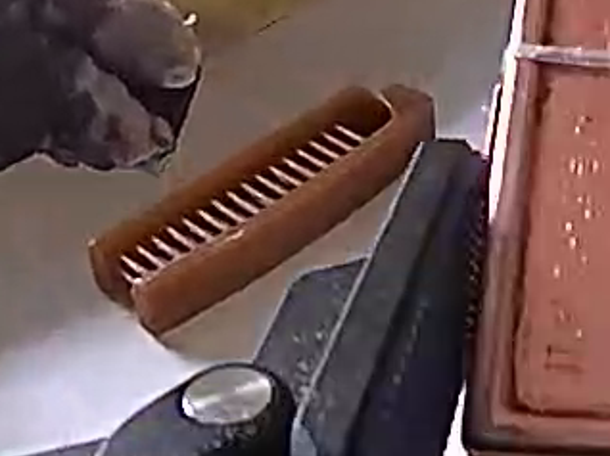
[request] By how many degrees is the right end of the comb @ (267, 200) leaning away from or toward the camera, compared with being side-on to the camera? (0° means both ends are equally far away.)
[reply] away by 28 degrees
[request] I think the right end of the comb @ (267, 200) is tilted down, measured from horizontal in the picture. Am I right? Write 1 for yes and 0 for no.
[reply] 0
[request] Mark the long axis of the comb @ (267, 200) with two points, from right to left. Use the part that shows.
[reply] (428, 93) and (108, 305)
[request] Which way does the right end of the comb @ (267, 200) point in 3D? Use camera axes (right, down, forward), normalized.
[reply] [0.72, -0.51, 0.47]
